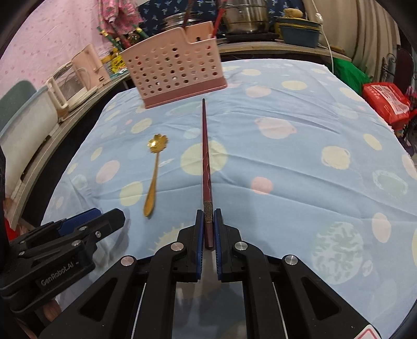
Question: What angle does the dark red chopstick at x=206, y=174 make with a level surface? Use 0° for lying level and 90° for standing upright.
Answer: 1 degree.

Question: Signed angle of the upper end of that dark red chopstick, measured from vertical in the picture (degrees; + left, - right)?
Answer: 2

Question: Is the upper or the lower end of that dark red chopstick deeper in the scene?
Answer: Upper.

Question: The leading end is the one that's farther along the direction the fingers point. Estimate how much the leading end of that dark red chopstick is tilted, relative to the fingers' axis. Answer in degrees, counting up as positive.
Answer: 36

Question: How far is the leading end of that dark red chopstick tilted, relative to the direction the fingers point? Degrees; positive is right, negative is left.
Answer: -3

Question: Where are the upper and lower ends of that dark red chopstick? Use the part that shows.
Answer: x=203, y=98 and x=209, y=250

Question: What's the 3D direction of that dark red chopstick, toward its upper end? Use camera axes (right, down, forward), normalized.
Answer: [-0.04, -0.75, 0.66]

